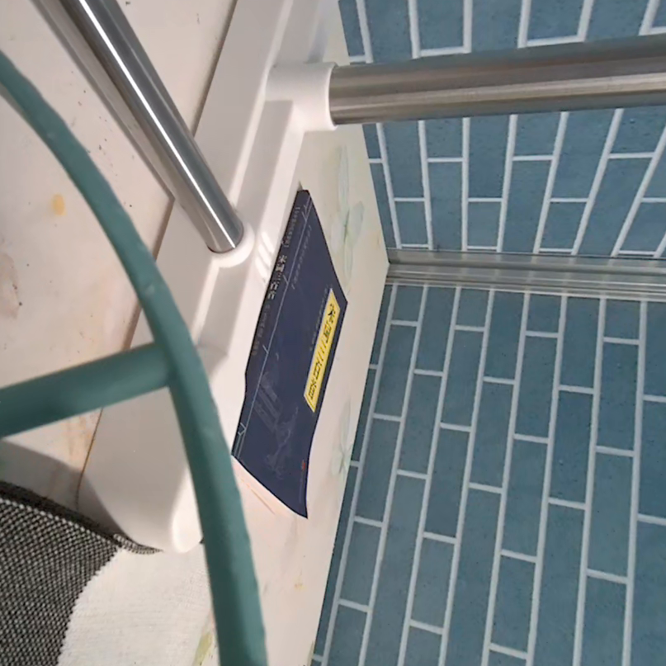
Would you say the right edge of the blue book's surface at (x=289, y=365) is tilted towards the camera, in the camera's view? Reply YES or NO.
NO

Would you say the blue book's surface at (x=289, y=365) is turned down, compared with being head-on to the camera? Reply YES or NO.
YES

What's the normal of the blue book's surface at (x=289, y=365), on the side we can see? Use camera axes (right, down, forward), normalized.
x=0.95, y=0.09, z=-0.31

